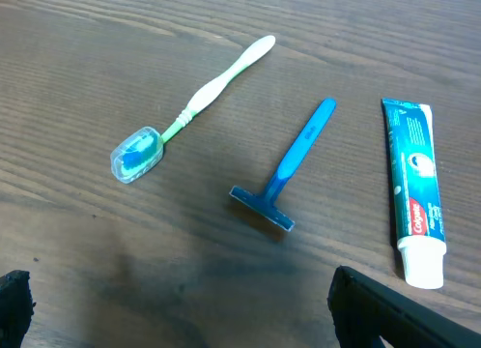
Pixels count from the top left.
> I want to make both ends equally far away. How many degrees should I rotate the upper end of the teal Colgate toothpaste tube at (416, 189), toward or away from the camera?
turn it 37° toward the camera
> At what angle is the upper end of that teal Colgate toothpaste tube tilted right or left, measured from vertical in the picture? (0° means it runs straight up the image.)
6° left
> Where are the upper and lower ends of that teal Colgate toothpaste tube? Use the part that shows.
(406, 94) and (426, 288)
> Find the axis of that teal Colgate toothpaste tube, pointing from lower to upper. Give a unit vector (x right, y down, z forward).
[0.21, -0.79, 0.57]
